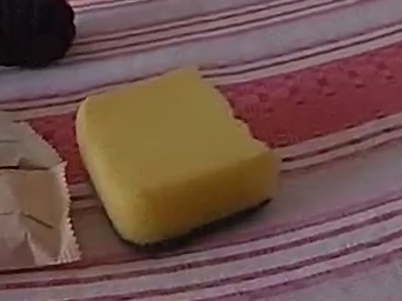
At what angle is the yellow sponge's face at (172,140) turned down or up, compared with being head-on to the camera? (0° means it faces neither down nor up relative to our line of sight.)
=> Up by 49 deg
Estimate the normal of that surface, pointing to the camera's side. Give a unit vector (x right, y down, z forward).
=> (-0.16, -0.74, -0.66)
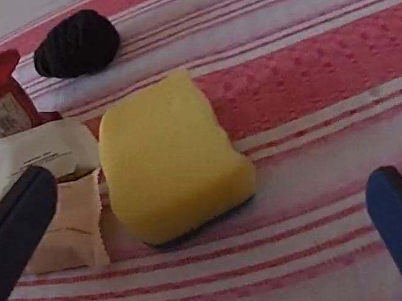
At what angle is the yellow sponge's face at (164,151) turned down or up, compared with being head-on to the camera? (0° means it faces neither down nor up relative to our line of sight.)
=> Up by 35 deg
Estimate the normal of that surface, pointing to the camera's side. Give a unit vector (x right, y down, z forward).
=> (-0.35, -0.51, -0.78)
